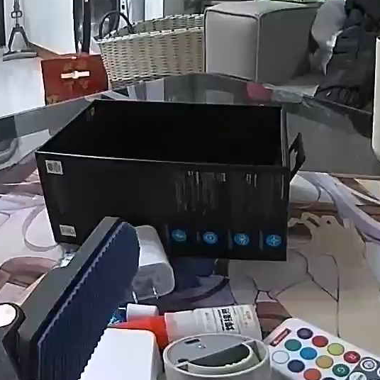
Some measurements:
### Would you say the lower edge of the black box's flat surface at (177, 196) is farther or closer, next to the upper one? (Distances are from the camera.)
farther

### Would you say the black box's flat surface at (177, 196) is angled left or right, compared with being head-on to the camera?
left

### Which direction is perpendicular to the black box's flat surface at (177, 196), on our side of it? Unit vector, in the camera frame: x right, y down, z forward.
[-0.17, 0.49, -0.85]

